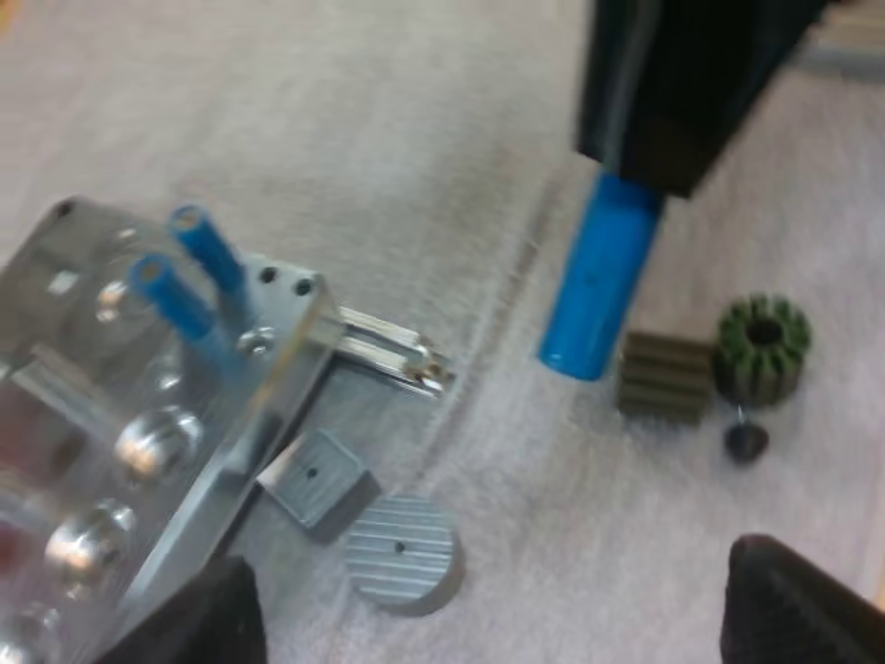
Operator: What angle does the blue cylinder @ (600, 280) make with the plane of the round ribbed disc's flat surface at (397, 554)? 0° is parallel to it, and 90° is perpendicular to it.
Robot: 43 degrees
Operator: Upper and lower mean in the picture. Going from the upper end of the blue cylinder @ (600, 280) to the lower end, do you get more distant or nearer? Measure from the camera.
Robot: more distant
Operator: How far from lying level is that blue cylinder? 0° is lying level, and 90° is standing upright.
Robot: 43 degrees
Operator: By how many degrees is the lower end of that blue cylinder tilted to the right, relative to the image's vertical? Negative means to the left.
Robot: -19
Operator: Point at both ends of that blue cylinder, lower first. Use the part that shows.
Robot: (568, 375) and (633, 182)
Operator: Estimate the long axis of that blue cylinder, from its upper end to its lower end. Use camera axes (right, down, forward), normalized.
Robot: [-0.25, 0.91, 0.34]
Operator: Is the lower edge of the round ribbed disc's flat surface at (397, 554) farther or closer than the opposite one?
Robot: closer
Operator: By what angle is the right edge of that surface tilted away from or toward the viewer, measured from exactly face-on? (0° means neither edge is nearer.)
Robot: 14 degrees toward the viewer
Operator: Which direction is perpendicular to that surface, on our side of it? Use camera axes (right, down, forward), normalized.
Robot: [-0.19, -0.48, -0.86]
